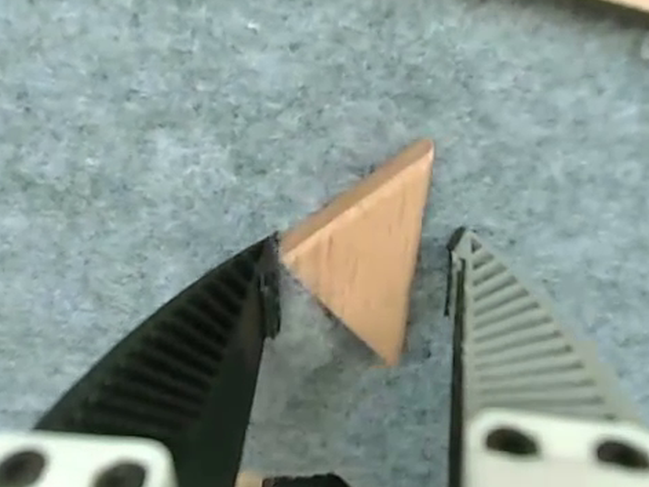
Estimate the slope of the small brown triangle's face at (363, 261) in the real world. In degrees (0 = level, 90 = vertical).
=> 7°
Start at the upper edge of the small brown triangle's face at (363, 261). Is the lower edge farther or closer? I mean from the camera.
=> Farther
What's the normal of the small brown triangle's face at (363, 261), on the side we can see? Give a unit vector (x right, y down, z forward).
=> [0.07, 0.50, -0.86]
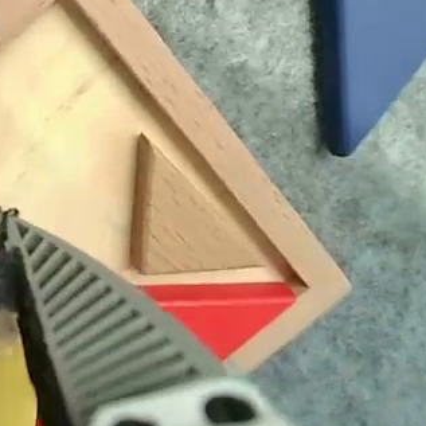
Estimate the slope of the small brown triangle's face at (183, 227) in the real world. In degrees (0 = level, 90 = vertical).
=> 9°
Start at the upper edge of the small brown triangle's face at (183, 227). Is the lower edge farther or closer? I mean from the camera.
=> Farther
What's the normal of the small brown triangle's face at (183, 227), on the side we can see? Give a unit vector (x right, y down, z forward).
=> [0.31, 0.30, -0.90]
